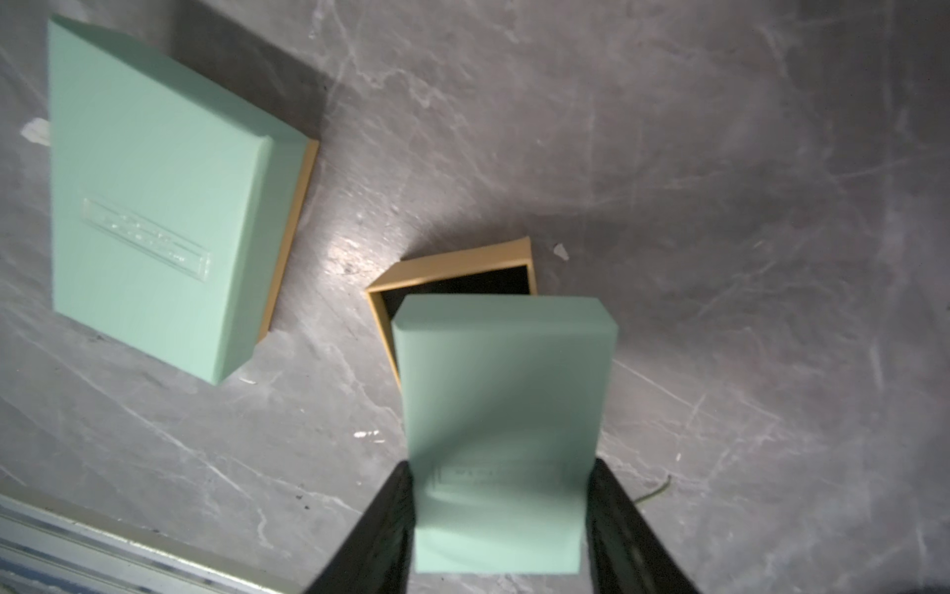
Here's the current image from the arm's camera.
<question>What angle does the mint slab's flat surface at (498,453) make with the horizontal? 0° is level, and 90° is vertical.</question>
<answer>5 deg</answer>
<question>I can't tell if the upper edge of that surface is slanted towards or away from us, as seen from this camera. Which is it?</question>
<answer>towards</answer>
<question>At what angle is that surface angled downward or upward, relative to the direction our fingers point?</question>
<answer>up by 7 deg</answer>
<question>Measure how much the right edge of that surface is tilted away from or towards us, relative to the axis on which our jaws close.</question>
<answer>away by 1 deg</answer>
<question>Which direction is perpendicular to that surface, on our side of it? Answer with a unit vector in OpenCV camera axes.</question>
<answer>[-0.03, 0.35, -0.94]</answer>
